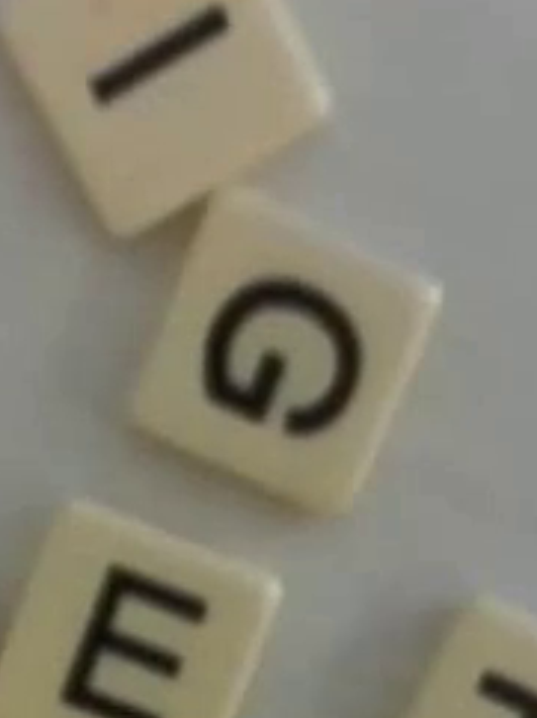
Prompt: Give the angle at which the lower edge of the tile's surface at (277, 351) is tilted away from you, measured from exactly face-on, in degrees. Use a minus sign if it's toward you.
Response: -2

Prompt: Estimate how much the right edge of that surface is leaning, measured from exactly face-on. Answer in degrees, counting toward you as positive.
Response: -4

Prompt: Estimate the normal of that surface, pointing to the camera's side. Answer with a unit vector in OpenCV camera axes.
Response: x=0.07, y=-0.02, z=-1.00

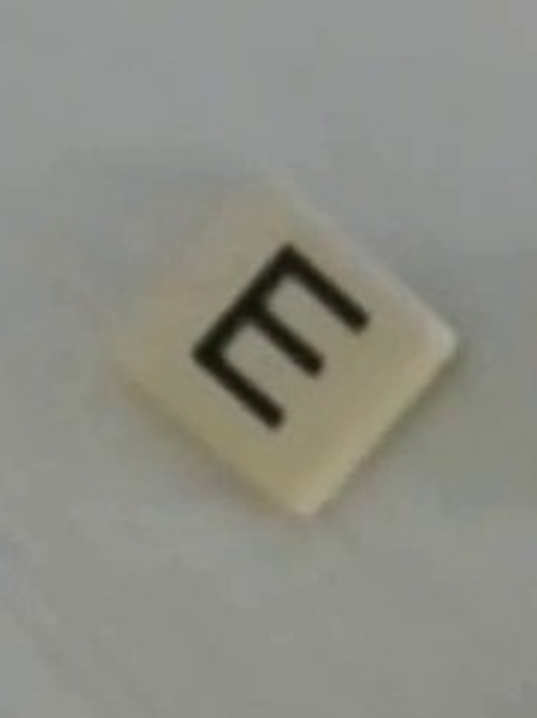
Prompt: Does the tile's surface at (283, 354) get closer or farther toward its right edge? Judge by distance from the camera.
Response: Closer

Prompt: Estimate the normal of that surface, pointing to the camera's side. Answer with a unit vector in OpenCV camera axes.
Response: x=-0.29, y=-0.20, z=-0.93

